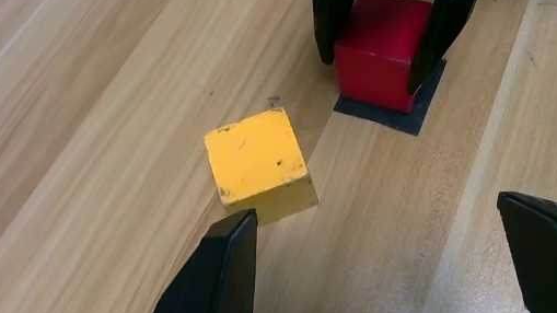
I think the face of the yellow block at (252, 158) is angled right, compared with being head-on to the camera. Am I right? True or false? False
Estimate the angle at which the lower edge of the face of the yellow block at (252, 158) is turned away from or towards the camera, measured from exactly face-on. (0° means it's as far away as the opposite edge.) 28 degrees towards the camera
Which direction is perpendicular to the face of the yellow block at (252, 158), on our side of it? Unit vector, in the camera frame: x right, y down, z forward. (-0.19, -0.45, -0.87)
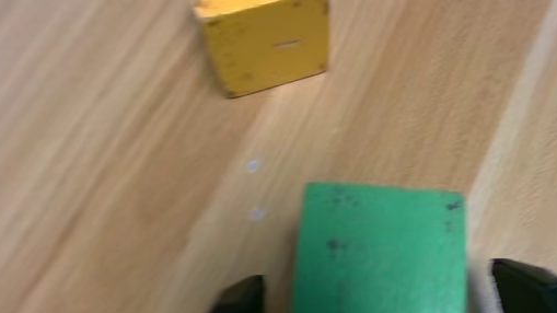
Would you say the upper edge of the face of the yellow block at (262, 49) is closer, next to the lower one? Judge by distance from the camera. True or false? True
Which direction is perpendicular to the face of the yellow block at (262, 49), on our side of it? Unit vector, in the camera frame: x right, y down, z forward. (0.27, 0.82, -0.50)
